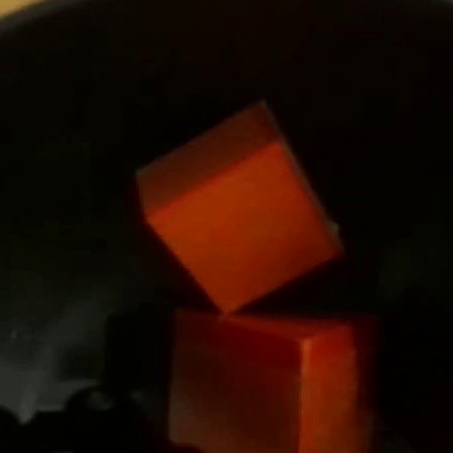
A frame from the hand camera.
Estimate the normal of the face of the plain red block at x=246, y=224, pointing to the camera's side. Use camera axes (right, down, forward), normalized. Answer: [0.13, 0.54, -0.83]
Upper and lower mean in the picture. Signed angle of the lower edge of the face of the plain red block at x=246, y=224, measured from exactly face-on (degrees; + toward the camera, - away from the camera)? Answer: -33
